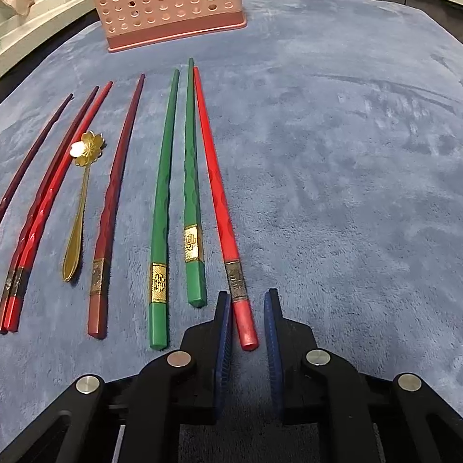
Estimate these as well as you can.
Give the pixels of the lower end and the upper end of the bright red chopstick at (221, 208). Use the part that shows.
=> (251, 350) and (195, 66)
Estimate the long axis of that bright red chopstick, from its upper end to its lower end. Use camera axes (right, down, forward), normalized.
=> [0.18, 0.81, -0.55]
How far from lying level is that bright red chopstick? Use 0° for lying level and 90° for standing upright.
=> 0°
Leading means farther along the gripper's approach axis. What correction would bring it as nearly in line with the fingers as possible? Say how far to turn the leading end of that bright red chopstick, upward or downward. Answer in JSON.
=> {"turn": "down", "degrees": 41}
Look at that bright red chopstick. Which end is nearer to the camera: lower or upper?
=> lower
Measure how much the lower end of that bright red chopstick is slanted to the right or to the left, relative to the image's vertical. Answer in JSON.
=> {"direction": "right", "degrees": 11}
